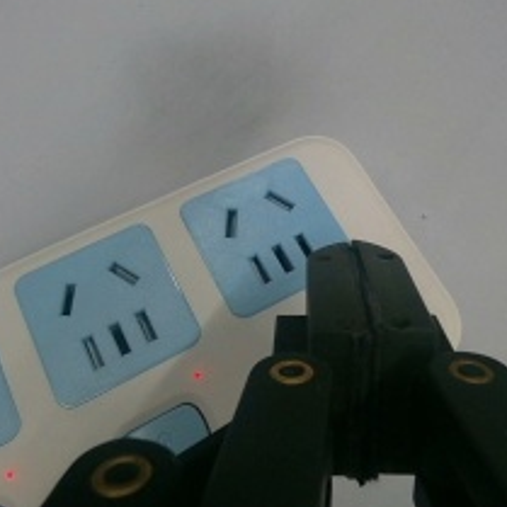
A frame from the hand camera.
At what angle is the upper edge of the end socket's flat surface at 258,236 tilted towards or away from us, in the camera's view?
Away by 25 degrees

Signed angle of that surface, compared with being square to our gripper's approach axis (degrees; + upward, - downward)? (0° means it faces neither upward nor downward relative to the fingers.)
42

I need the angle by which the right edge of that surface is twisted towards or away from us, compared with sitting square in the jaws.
Away by 5 degrees

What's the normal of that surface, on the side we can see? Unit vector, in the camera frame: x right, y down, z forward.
[0.00, -0.39, -0.92]

